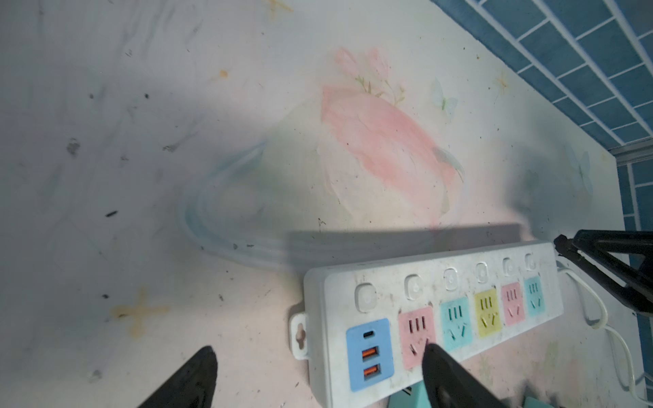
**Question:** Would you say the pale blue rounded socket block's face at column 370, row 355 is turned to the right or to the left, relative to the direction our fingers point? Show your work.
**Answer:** Normal (right, down, forward): [0.48, -0.20, -0.85]
Fingers: [-0.05, -0.38, 0.92]
Result: right

